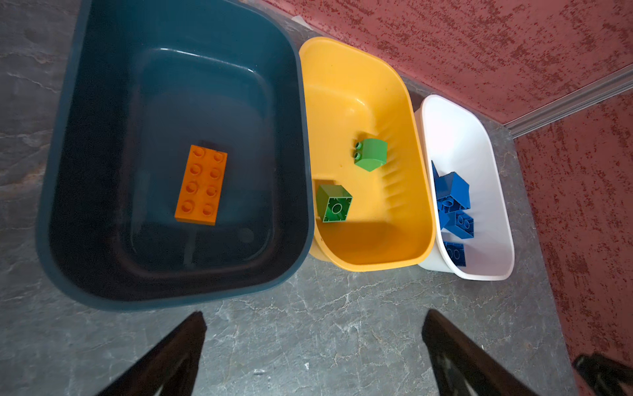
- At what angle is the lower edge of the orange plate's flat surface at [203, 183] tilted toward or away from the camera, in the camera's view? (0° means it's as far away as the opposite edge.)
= 18° toward
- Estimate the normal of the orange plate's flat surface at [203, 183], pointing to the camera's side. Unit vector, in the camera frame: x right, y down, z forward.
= x=0.38, y=-0.25, z=-0.89
